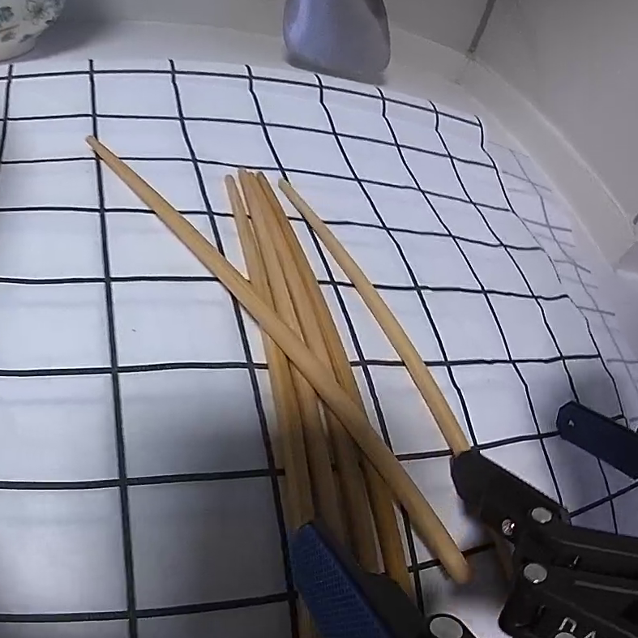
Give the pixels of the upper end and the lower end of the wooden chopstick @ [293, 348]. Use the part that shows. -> [87, 139] and [466, 582]
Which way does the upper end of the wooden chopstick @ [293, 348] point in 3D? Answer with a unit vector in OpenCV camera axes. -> [-0.66, -0.71, 0.24]
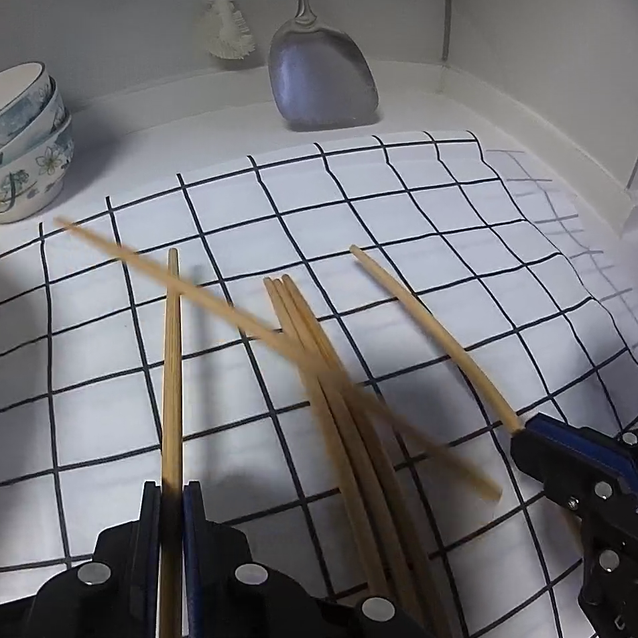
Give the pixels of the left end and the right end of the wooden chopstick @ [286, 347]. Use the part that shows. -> [55, 220] and [499, 498]
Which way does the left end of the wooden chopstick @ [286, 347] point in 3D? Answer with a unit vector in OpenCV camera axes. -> [-0.84, -0.48, 0.25]
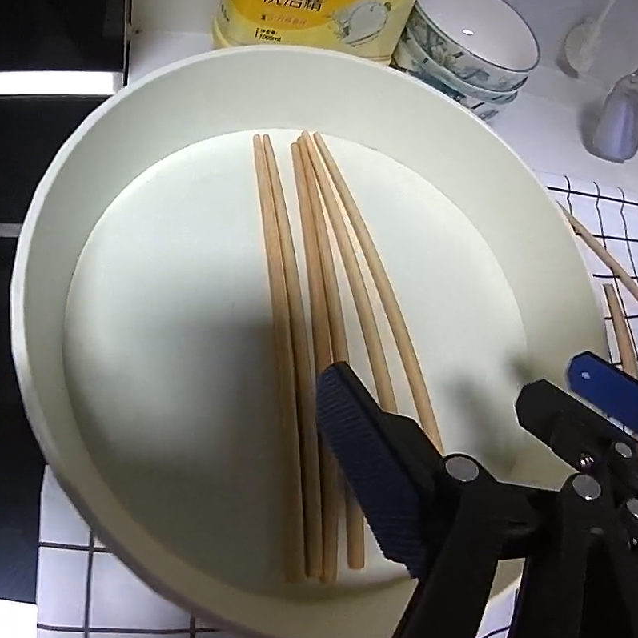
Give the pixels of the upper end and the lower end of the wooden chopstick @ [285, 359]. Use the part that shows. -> [257, 136] and [294, 582]
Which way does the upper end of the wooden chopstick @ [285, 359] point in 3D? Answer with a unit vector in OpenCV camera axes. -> [-0.13, -0.93, 0.34]
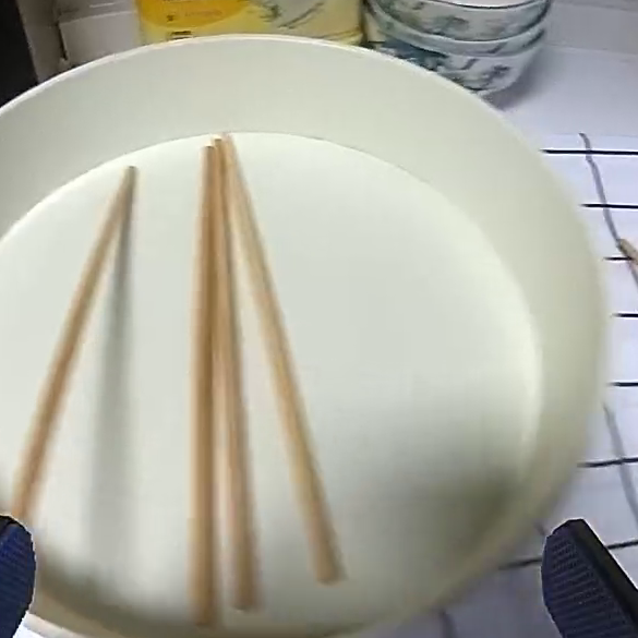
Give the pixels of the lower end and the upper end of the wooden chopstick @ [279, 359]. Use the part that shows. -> [333, 582] and [226, 136]
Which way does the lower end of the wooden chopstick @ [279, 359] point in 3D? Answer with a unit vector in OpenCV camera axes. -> [0.23, 0.81, -0.54]
